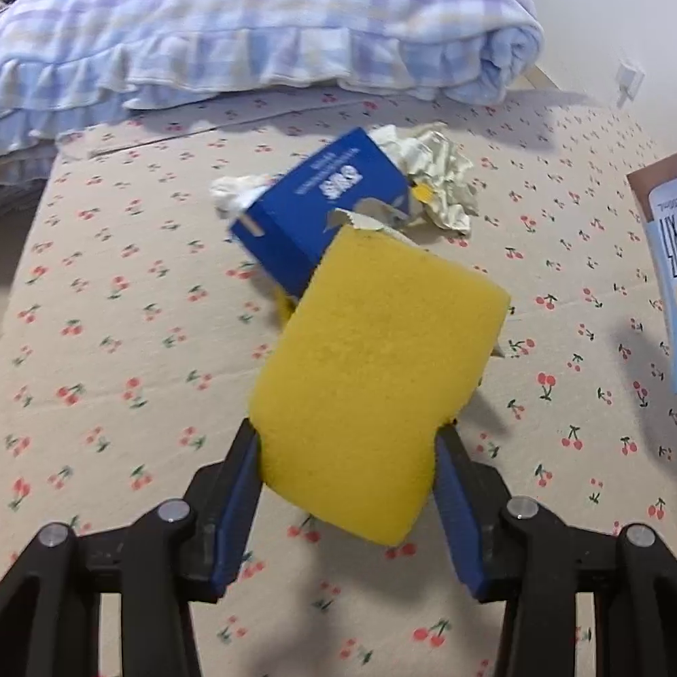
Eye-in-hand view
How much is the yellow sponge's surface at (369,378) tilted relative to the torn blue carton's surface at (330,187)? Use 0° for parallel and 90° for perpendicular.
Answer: 32 degrees
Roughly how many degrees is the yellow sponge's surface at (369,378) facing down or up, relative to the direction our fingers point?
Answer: Up by 28 degrees
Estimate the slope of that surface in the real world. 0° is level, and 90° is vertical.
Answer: 22 degrees
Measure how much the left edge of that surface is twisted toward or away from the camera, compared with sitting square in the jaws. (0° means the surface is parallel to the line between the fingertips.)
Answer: Away by 2 degrees
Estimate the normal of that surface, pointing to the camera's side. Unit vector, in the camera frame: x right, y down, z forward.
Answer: x=-0.04, y=-0.19, z=-0.98
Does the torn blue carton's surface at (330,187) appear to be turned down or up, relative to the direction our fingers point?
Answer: Up
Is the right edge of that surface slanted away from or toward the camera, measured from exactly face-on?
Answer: Away
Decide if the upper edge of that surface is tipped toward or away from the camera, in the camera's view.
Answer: Away
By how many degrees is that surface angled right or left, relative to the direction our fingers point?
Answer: Right by 34 degrees
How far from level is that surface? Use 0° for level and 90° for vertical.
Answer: 33 degrees
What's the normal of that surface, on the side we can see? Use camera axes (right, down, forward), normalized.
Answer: x=0.50, y=-0.17, z=-0.85
